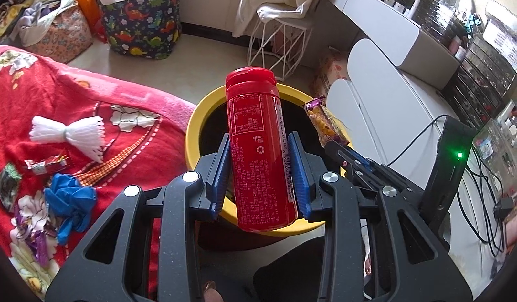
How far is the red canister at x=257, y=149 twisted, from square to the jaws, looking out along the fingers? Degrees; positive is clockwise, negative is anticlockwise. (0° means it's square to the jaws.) -9
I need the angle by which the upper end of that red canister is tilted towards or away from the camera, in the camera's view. away from the camera by 8 degrees
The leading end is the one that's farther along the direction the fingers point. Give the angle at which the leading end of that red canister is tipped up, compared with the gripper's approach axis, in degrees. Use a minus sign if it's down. 51
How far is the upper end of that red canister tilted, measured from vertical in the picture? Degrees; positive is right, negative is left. -7
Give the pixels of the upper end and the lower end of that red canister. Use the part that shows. x=247, y=66 and x=268, y=231
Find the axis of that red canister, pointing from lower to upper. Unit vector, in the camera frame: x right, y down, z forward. (-0.12, -0.99, 0.11)
